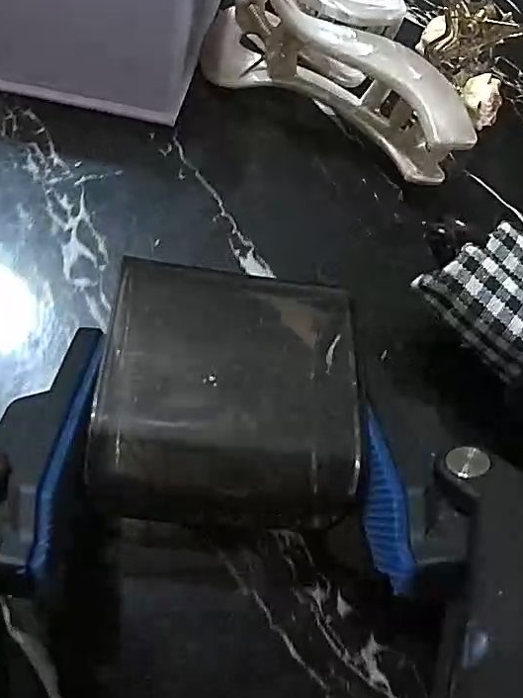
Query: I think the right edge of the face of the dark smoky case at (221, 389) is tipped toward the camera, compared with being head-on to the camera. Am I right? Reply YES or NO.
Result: NO
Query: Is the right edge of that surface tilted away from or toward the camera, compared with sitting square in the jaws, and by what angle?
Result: away from the camera by 10°
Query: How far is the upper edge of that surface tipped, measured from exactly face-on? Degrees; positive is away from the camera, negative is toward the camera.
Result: 24
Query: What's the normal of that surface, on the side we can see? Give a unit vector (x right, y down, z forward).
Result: (0.25, -0.46, -0.85)
